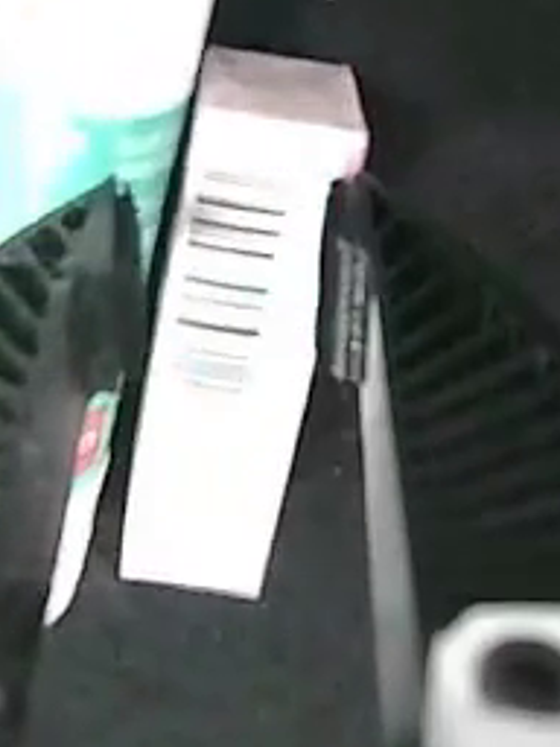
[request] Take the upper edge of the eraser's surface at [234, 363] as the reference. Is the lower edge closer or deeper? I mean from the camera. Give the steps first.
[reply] Normal (right, down, forward): (-0.04, 0.66, -0.75)
Result: Deeper.
